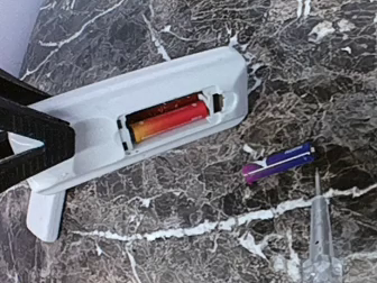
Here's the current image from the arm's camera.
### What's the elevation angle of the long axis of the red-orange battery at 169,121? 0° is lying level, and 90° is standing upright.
48°

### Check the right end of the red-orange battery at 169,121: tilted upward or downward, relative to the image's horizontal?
upward

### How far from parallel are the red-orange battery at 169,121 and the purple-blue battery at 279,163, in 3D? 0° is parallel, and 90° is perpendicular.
56°

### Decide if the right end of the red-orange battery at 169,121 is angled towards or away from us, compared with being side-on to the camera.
away from us

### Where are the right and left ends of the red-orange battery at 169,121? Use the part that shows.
208,108 and 131,135

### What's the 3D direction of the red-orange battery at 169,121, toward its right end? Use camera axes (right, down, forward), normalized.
(0.89, -0.33, 0.31)

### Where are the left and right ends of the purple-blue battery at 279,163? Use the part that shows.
244,175 and 315,150

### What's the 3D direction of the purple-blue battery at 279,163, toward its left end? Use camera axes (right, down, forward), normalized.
(-0.73, 0.32, 0.61)

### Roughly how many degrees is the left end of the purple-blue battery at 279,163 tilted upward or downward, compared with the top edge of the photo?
downward by 19°

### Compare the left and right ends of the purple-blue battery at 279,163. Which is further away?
the left end

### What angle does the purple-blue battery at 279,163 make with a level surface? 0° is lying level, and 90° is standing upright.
0°

